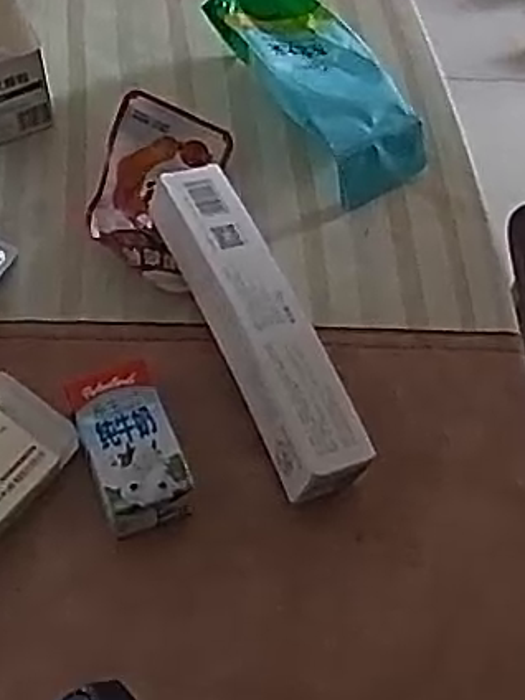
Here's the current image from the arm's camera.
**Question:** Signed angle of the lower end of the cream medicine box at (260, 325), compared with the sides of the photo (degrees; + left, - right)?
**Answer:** -28

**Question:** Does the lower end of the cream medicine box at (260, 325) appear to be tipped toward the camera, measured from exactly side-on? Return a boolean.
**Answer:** true

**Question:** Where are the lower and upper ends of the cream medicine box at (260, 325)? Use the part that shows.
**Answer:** (339, 487) and (169, 169)

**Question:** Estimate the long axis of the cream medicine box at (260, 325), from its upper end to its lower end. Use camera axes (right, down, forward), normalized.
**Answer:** x=0.43, y=0.78, z=-0.46

